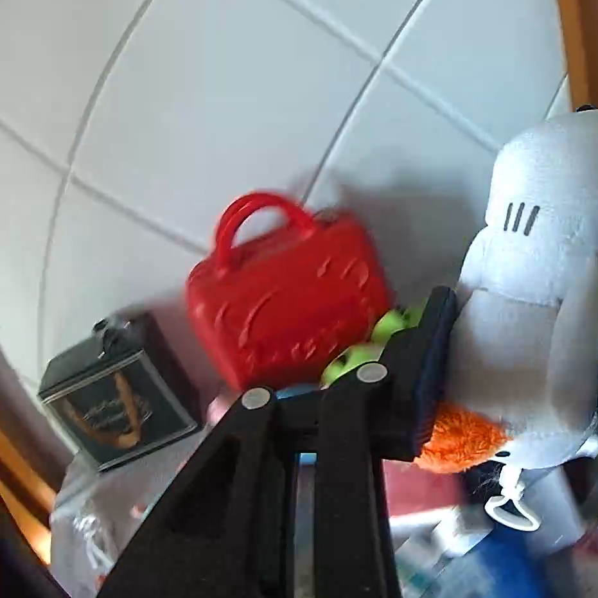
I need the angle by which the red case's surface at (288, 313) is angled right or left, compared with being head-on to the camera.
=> 11° right
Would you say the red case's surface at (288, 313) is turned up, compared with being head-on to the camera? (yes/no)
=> no
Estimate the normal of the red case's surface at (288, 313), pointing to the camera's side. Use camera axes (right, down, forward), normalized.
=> x=0.20, y=0.34, z=-0.92
